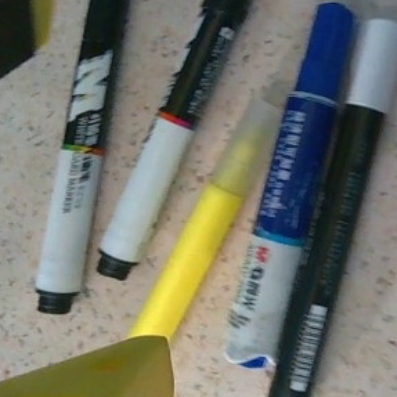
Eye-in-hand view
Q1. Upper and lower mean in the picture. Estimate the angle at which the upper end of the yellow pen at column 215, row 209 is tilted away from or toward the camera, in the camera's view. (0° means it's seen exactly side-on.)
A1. Toward the camera by 11°

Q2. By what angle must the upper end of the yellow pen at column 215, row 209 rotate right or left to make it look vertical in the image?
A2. Turn it left by 27°

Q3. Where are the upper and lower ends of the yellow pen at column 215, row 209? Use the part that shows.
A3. column 279, row 82 and column 147, row 345

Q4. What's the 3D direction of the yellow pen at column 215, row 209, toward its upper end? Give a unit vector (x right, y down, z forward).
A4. [0.43, -0.89, -0.17]

